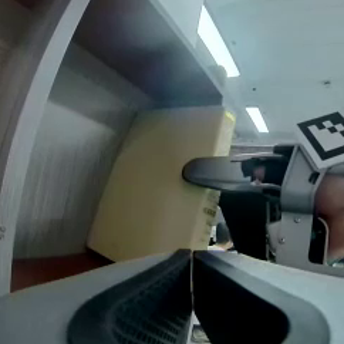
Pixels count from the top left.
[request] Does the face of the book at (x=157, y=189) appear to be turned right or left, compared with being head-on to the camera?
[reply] Left.
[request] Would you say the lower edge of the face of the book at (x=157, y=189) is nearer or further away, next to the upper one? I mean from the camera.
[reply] Nearer.
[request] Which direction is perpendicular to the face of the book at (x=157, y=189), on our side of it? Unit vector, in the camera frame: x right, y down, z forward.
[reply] (-0.47, -0.33, -0.82)
